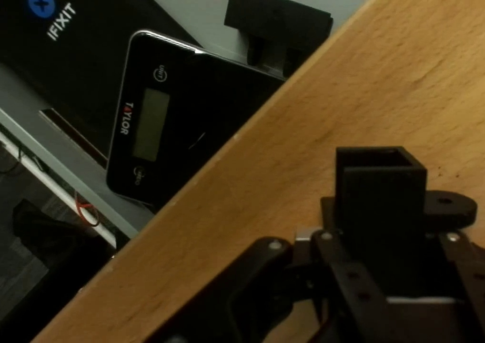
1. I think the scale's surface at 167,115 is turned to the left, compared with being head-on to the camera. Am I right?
yes
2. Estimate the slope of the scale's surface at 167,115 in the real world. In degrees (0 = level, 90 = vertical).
3 deg
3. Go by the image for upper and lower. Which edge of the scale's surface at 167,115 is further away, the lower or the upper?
lower
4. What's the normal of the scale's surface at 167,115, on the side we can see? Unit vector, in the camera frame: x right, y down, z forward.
[-0.26, 0.29, -0.92]
